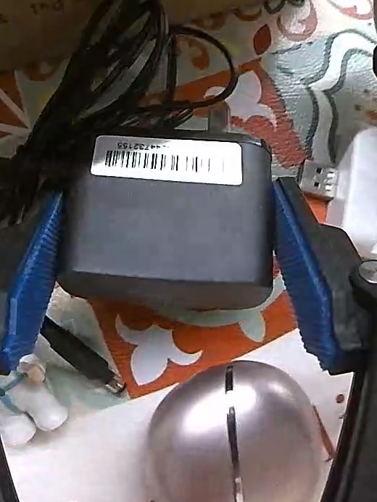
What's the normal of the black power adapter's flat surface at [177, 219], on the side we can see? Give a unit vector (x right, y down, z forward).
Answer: [0.10, -0.12, -0.99]
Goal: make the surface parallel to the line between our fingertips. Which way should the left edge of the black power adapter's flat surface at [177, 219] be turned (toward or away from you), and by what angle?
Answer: Turn it 2 deg away from me
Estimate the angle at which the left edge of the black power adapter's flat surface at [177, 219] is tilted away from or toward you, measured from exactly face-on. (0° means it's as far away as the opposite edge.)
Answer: 4 deg toward
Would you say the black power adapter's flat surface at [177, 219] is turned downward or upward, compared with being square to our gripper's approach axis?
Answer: Up
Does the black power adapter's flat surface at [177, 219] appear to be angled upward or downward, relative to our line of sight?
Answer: Up
